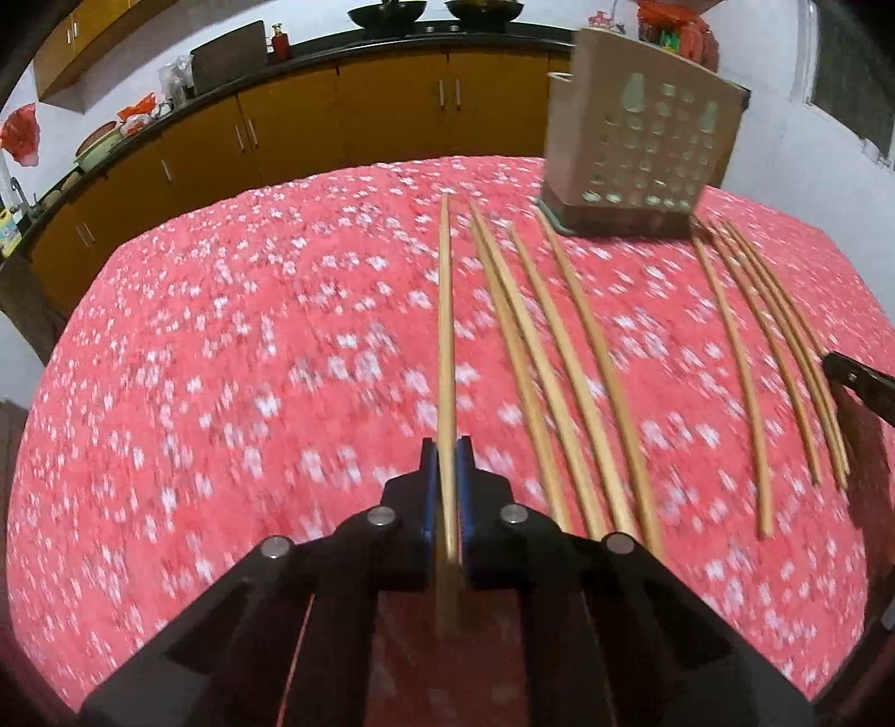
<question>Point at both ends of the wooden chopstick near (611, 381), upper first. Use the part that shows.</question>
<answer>(537, 209) and (656, 560)</answer>
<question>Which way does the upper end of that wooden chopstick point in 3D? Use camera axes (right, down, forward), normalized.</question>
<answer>(-0.06, -0.82, 0.57)</answer>
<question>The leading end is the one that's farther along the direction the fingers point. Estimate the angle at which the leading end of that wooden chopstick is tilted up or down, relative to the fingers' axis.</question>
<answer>up by 40°</answer>
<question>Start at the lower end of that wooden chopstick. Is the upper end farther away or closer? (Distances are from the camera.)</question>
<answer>farther away</answer>
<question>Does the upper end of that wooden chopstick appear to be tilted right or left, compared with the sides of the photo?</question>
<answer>left</answer>
